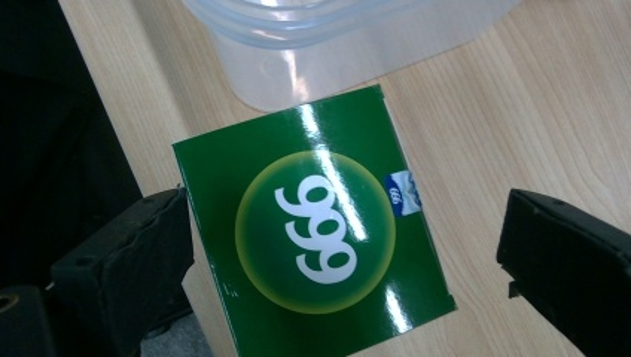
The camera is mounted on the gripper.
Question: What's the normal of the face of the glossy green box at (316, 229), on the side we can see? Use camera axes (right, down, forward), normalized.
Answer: x=0.09, y=-0.08, z=-0.99

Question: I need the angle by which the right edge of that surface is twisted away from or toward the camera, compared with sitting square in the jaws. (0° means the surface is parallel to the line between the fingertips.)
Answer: 5° away

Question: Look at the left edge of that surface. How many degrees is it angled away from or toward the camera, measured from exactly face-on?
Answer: 5° toward

